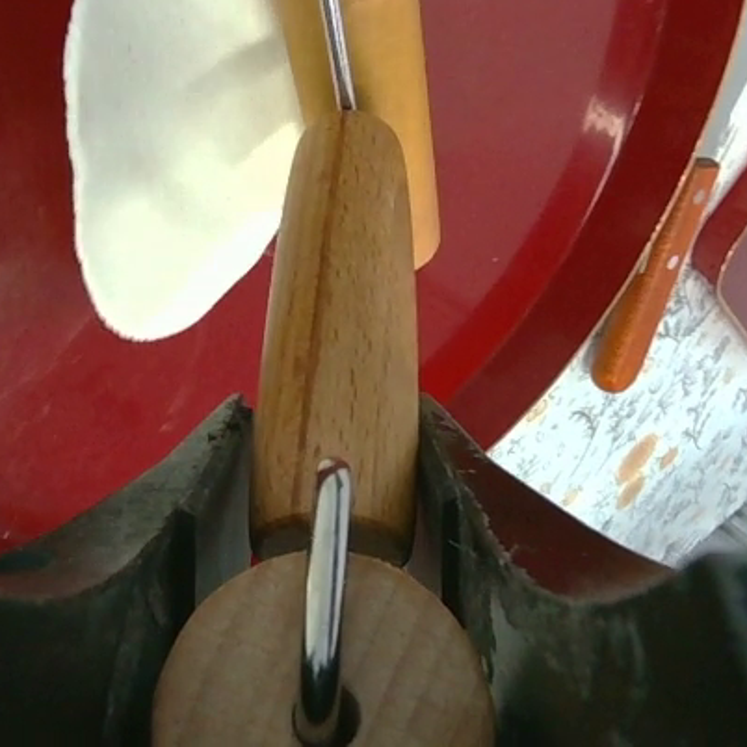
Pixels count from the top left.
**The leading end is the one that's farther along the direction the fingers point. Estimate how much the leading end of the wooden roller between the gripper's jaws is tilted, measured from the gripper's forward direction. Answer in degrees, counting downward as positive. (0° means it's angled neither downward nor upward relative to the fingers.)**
2

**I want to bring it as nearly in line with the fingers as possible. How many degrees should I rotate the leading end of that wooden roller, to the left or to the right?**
Turn it to the left by 2°

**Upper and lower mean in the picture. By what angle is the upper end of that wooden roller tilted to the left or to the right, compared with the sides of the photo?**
To the right by 3°

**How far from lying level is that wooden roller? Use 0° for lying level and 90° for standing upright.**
51°

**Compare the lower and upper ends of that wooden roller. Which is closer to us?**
The lower end

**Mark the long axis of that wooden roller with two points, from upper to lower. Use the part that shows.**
(349, 111) and (328, 560)

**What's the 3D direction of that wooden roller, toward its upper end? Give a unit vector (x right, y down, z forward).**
(0.01, -0.80, 0.60)

